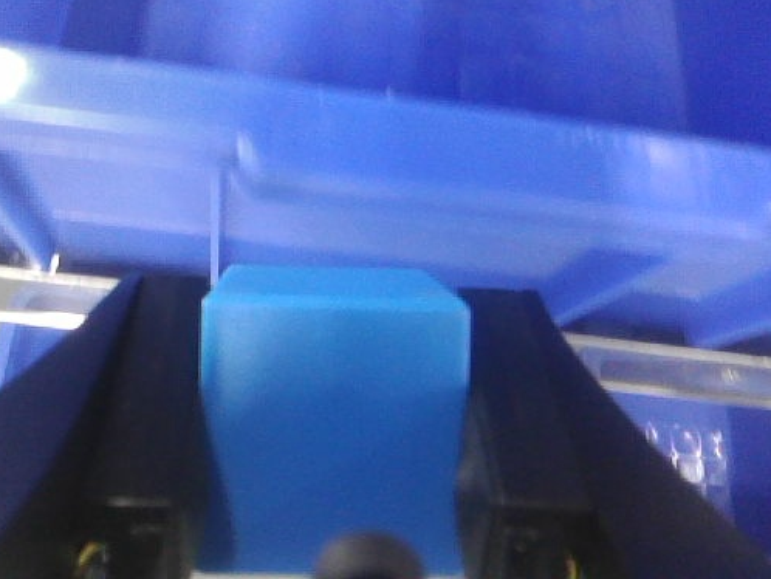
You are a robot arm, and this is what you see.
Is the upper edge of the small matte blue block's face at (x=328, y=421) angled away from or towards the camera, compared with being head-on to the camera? towards the camera
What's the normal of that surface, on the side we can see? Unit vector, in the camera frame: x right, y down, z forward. [0.11, 0.24, -0.96]
